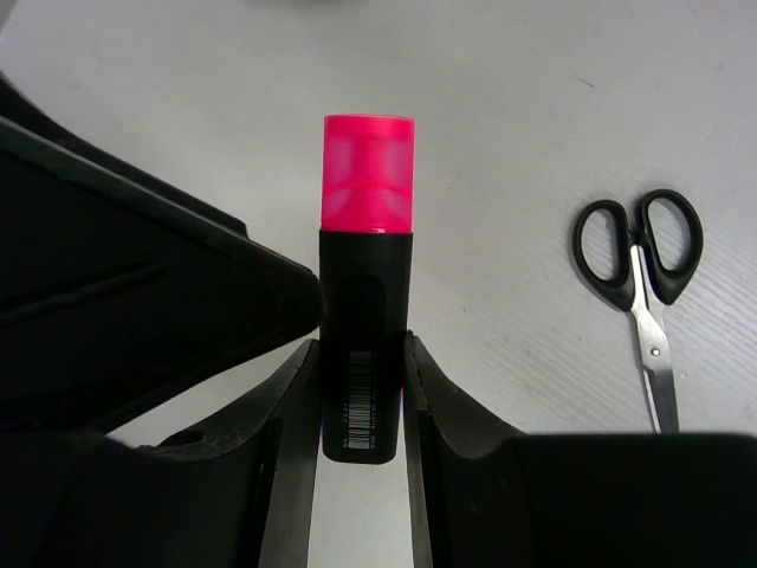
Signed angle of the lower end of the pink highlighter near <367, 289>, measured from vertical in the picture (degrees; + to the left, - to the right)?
2

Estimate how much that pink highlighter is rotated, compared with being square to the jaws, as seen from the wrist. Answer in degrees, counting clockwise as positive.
4

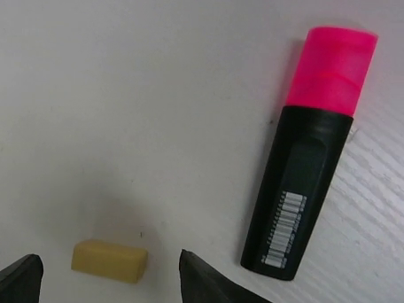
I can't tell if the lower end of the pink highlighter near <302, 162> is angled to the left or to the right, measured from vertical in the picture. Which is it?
Left.

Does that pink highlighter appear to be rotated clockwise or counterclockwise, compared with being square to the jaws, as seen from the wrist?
CW.

